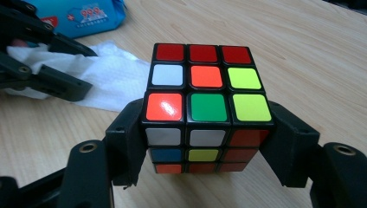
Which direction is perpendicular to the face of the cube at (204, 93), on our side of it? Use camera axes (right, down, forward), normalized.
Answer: [0.04, -0.60, -0.80]
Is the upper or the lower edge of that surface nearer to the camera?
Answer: Lower
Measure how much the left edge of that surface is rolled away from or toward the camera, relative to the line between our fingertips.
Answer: 2 deg toward
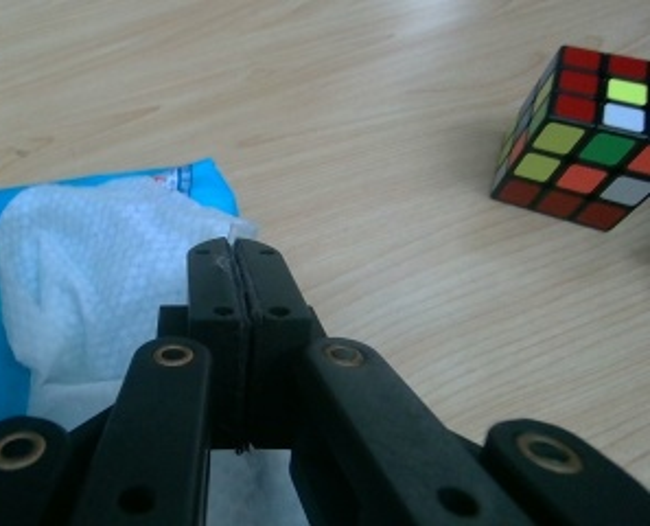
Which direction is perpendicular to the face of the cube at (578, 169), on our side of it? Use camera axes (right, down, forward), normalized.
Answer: [-0.31, 0.76, -0.57]
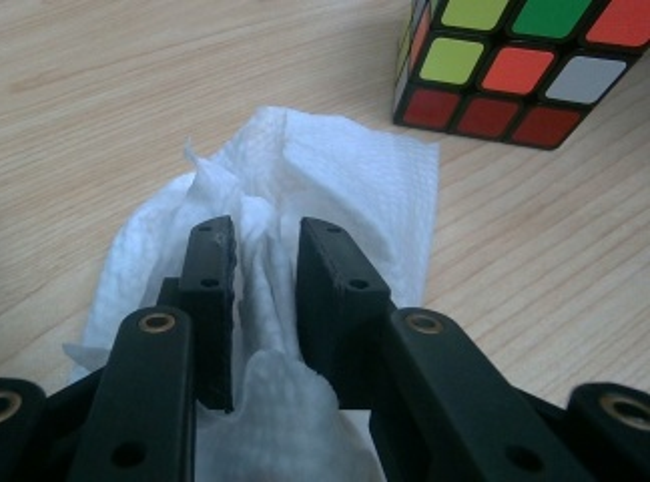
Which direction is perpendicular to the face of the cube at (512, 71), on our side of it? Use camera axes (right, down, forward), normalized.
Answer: [-0.15, 0.82, -0.55]
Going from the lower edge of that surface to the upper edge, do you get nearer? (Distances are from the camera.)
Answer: Yes
